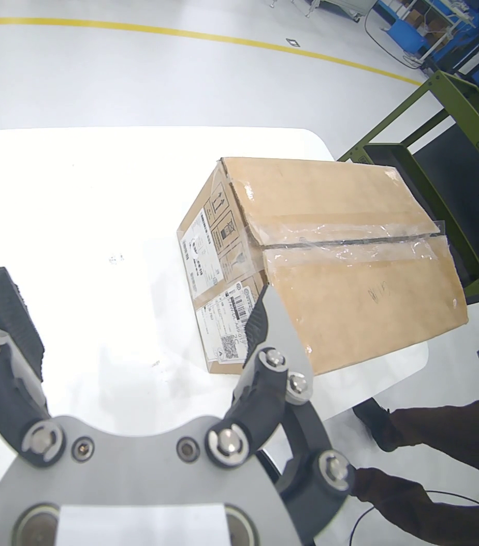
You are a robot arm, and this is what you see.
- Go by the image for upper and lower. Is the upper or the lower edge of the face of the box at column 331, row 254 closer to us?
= The lower edge
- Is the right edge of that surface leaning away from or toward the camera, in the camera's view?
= Away from the camera
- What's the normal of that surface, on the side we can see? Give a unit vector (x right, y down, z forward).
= x=0.52, y=-0.35, z=-0.78
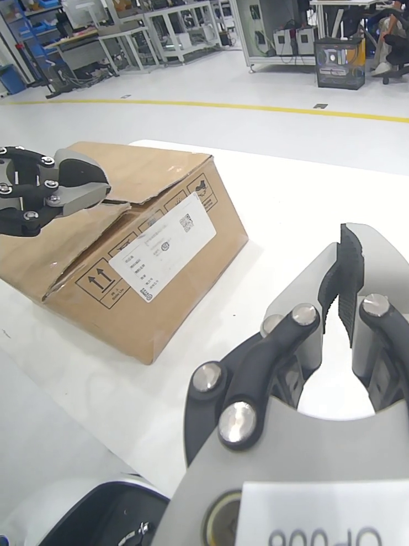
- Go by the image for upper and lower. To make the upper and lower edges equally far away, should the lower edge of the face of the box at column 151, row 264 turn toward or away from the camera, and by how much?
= Turn it toward the camera by 18°
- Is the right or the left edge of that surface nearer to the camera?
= The left edge
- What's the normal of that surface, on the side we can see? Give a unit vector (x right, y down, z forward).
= x=0.69, y=0.26, z=-0.67
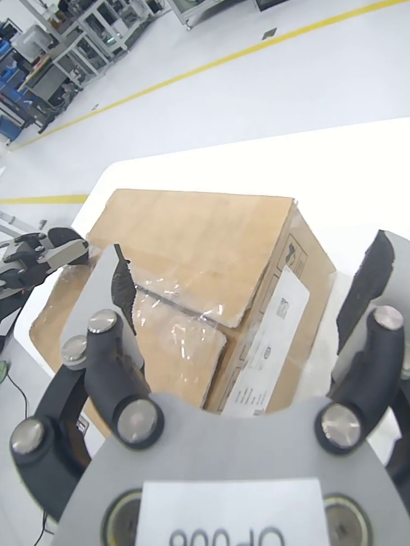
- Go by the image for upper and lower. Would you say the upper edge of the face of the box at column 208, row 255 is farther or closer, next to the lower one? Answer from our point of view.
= Farther
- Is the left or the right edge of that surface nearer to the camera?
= The right edge
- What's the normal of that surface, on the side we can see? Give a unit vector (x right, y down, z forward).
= x=-0.59, y=-0.40, z=-0.71
